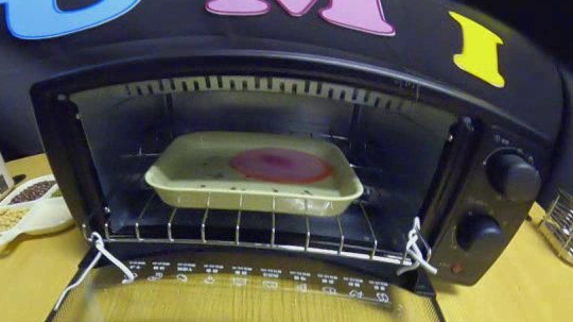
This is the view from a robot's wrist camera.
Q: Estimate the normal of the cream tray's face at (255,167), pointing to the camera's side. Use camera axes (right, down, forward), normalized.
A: [0.10, -0.90, -0.43]
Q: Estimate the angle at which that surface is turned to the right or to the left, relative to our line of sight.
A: Right by 5°.
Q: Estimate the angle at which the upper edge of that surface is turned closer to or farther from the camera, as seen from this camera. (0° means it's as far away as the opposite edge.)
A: Farther by 63°.
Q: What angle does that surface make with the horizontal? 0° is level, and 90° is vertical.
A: 2°.
